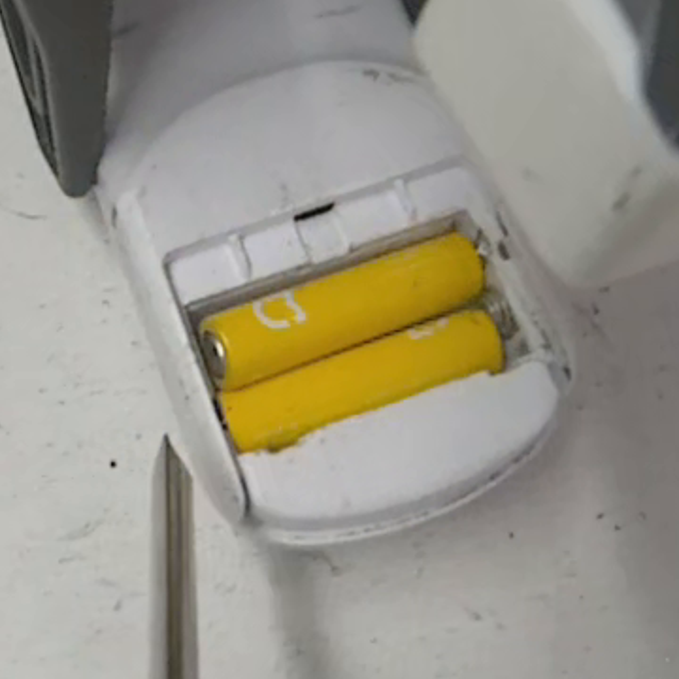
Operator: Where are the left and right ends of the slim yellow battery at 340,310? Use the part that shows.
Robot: 204,360 and 482,258
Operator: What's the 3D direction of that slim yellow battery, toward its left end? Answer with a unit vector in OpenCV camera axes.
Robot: [-0.91, 0.33, -0.24]
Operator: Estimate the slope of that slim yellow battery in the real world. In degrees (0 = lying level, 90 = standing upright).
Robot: 7 deg
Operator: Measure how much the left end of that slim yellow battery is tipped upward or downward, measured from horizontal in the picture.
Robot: 20 deg down
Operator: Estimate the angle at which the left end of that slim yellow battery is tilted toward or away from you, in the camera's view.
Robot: 14 deg toward
